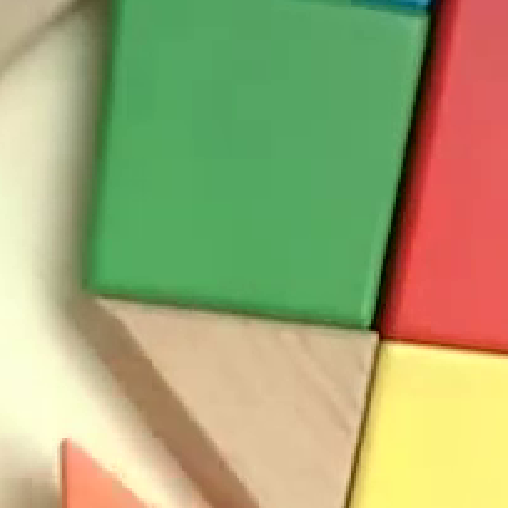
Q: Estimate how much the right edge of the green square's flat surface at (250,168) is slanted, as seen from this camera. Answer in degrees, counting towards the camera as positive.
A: -8
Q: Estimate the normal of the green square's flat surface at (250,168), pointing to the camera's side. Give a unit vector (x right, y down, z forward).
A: (0.14, 0.02, -0.99)
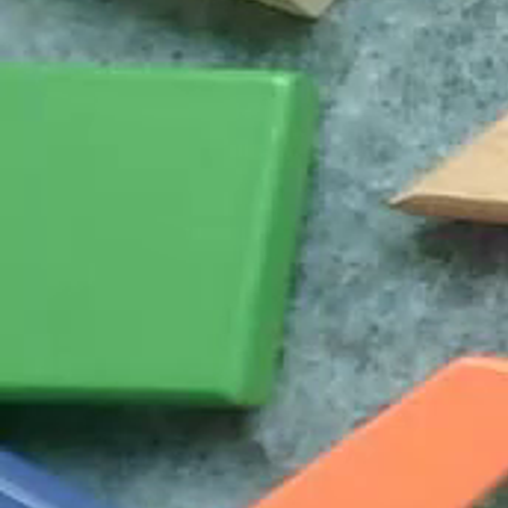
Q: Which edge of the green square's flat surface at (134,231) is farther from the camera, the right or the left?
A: Left.
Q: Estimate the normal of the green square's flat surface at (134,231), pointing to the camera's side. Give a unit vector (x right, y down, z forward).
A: (-0.39, -0.17, -0.91)
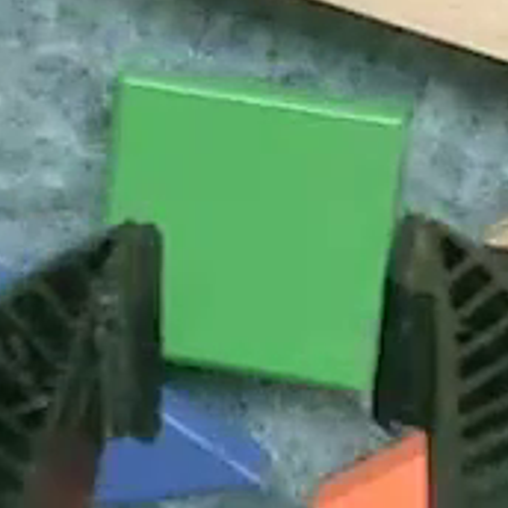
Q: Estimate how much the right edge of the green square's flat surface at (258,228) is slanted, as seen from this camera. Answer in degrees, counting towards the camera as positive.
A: 5
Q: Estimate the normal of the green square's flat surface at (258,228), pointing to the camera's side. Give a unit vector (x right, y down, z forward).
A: (-0.09, 0.22, -0.97)
